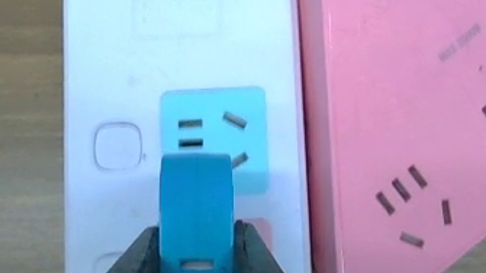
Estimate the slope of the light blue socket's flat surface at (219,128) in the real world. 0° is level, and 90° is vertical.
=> 1 degree
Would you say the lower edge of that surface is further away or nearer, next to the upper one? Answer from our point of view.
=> Nearer
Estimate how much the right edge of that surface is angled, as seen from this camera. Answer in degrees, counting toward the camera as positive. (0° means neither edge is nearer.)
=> 3
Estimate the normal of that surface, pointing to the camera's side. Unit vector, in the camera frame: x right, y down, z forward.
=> (-0.01, -0.16, -0.99)
